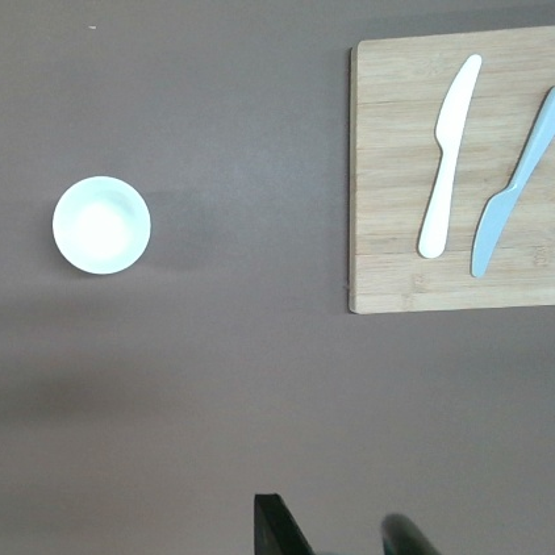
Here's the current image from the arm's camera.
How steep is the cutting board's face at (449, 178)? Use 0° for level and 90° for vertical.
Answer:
0 degrees
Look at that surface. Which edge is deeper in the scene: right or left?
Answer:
The right edge
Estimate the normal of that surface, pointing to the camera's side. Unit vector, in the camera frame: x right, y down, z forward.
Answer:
x=0.24, y=0.09, z=-0.97
